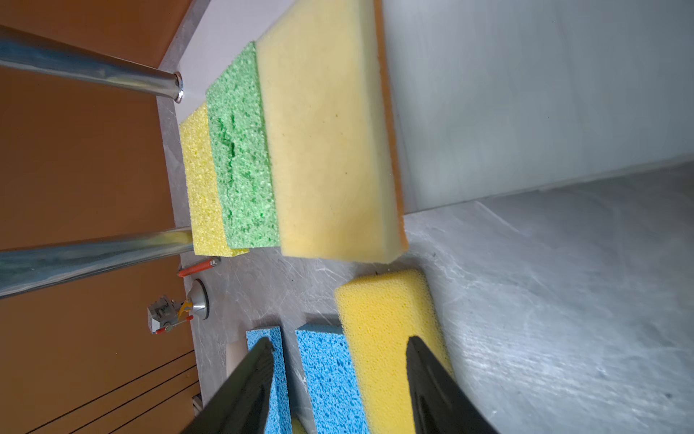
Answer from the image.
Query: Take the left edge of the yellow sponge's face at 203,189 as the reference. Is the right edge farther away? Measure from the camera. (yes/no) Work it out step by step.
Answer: Normal (right, down, forward): x=-0.61, y=0.12, z=-0.78
Result: no
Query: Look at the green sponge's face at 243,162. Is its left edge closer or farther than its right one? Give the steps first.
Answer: Normal (right, down, forward): x=-0.62, y=0.12, z=-0.77
Result: farther
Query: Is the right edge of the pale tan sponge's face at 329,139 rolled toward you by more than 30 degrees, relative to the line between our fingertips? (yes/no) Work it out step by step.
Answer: Normal (right, down, forward): x=-0.63, y=0.14, z=-0.76
Line between the fingertips: x=1.00, y=0.00, z=0.04
Result: yes
